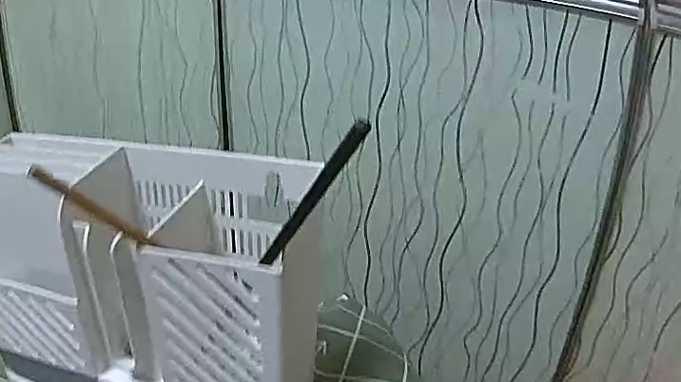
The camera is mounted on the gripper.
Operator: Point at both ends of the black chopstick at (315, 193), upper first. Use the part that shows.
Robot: (366, 120) and (263, 265)
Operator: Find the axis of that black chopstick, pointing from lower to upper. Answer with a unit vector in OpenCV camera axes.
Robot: (0.46, -0.61, -0.64)
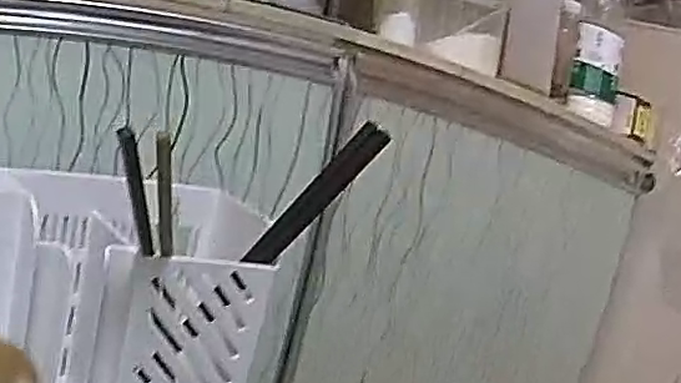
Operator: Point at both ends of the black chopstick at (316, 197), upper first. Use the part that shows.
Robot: (381, 126) and (250, 268)
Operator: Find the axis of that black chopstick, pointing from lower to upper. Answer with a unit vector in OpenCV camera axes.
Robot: (0.69, -0.73, 0.02)
